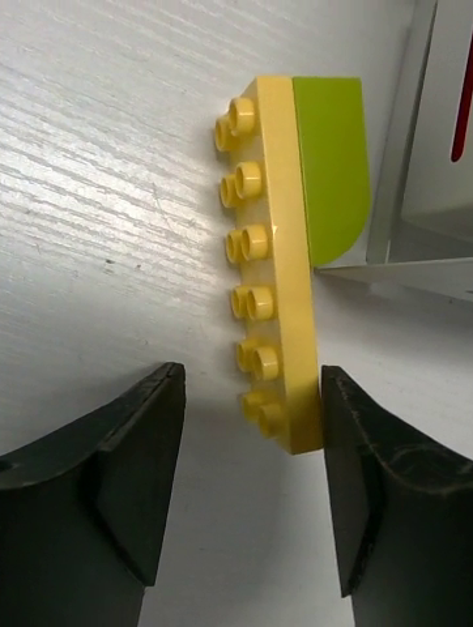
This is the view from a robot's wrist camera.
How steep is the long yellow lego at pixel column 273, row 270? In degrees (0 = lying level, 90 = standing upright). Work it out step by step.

Ends: upper column 260, row 76; lower column 285, row 453
Axis, lower to upper (right, down, forward): [-0.08, -0.99, -0.11]
Up: [0.27, 0.05, -0.96]
Result: 2 degrees

